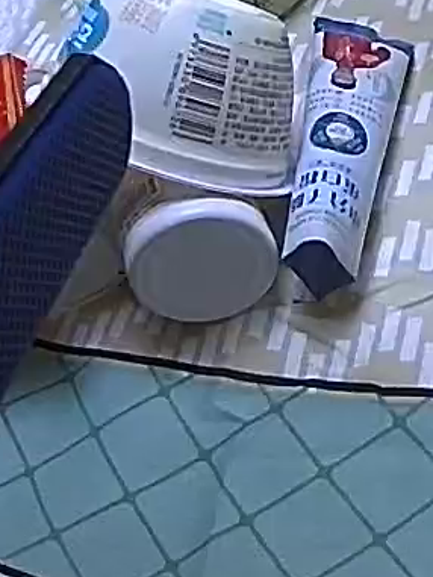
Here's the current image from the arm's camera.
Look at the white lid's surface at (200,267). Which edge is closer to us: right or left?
The left edge
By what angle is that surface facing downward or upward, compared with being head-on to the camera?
Downward by 42°
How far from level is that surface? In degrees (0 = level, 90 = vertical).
80°
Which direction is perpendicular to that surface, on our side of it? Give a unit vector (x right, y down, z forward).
x=0.15, y=0.68, z=-0.72
